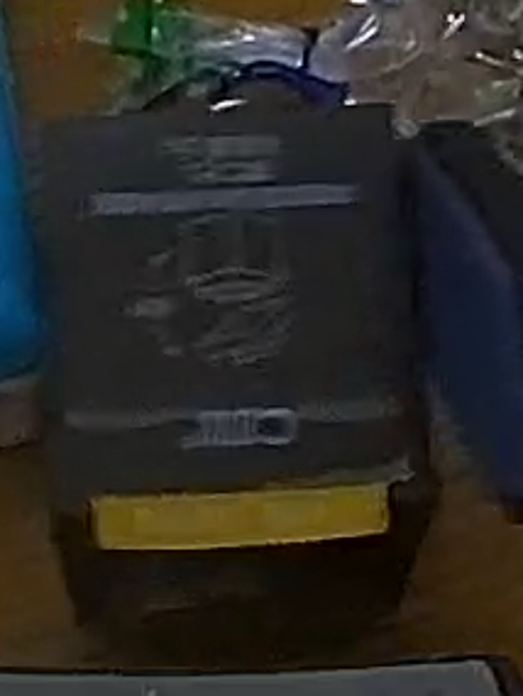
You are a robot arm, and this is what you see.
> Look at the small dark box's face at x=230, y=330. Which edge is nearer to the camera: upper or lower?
lower
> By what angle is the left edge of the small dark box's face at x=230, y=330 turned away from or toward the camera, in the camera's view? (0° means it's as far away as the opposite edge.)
toward by 1°
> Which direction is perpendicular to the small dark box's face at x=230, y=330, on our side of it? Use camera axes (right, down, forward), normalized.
(0.04, -0.19, -0.98)
